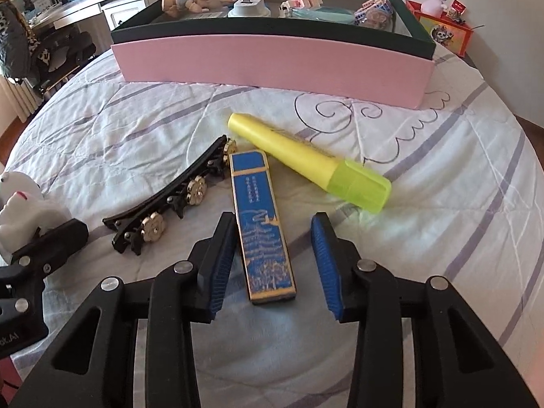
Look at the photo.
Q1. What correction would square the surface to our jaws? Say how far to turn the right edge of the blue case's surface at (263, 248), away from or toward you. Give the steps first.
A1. Normal (right, down, forward): (0.00, -0.49, -0.87)
Line between the fingertips: (1.00, 0.00, 0.00)
Result: 0°

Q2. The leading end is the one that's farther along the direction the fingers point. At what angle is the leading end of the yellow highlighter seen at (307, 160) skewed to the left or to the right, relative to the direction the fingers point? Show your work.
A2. Ends: left (228, 118); right (386, 203)
Axis, right to left (right, down, forward): (-0.78, -0.52, 0.36)
Fingers: (0.00, -0.43, 0.90)
Result: left by 55°

